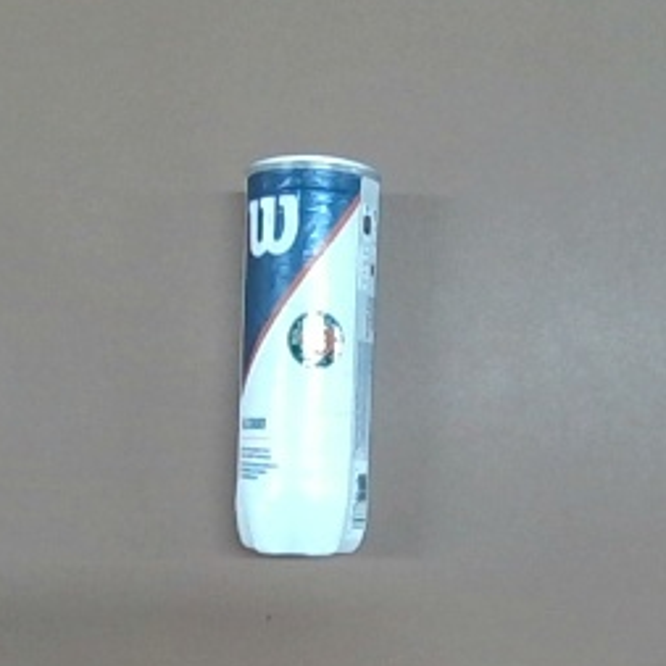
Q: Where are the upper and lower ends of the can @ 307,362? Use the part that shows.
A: 318,156 and 298,555
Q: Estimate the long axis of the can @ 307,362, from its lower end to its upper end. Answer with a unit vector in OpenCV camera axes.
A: x=0.06, y=-1.00, z=0.07
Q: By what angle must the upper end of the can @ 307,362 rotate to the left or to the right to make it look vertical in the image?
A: Turn it to the left by 3°.
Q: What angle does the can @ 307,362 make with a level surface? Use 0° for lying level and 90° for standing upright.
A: 2°.
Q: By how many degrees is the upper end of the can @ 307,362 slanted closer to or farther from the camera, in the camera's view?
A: Farther from the camera by 2°.
